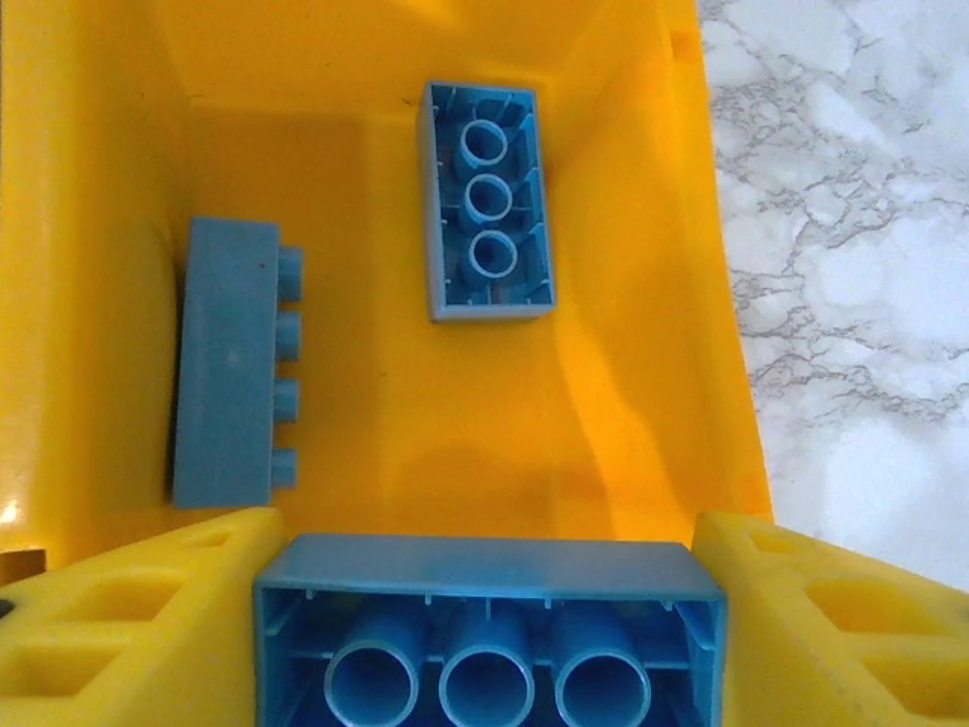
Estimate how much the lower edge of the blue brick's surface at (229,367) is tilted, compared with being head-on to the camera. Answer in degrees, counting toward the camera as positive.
8

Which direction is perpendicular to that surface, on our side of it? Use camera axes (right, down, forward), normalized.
[0.30, -0.14, -0.94]

